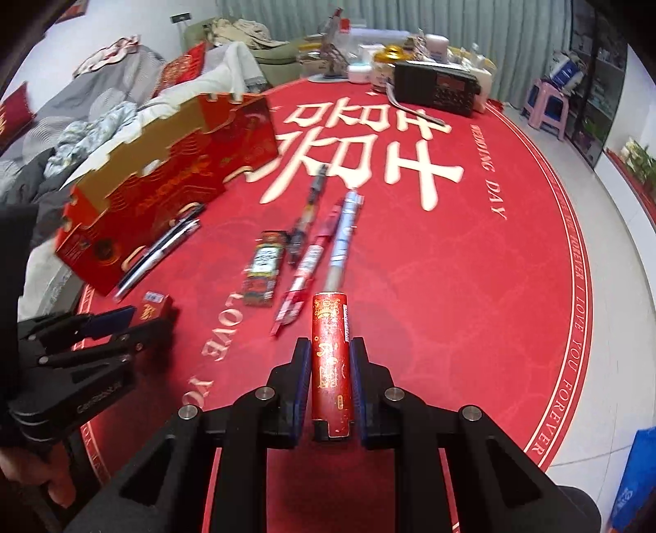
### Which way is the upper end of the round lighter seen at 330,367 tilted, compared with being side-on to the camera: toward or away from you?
Away from me

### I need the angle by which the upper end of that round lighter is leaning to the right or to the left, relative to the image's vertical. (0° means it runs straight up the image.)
To the left by 2°

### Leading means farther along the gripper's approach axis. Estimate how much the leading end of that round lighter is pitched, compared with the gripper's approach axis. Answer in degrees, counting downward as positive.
-41

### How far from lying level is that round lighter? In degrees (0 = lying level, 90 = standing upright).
2°

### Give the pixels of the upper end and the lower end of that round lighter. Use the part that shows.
327,292 and 333,440

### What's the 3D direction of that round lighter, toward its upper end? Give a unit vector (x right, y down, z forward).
[-0.03, -0.80, 0.60]

